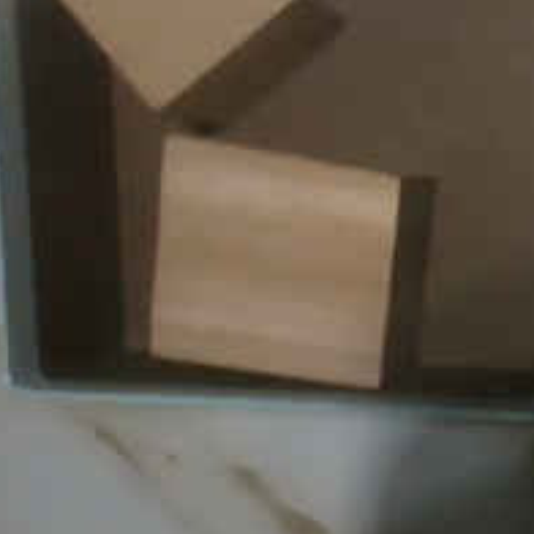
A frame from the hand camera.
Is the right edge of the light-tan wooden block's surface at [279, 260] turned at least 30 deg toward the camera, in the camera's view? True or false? false
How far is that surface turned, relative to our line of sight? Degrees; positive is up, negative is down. -5
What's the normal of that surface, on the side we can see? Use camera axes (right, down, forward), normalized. [-0.27, 0.09, -0.96]
